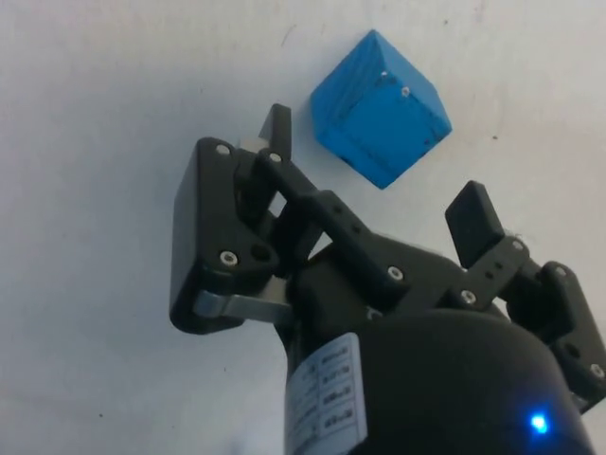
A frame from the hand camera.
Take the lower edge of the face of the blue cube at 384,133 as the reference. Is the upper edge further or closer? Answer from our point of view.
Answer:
closer
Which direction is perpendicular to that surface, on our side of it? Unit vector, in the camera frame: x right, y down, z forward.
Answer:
x=0.03, y=0.66, z=-0.75
